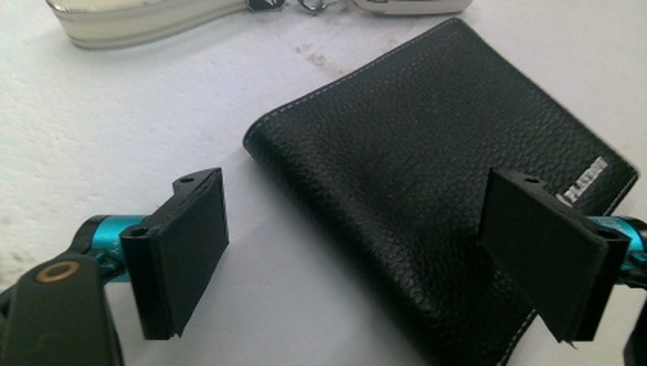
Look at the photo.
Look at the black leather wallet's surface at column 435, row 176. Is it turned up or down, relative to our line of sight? Up
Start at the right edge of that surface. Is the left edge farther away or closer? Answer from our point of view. Closer
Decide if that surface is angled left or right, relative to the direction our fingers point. Right
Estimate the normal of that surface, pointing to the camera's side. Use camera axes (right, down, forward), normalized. [0.18, -0.43, -0.89]
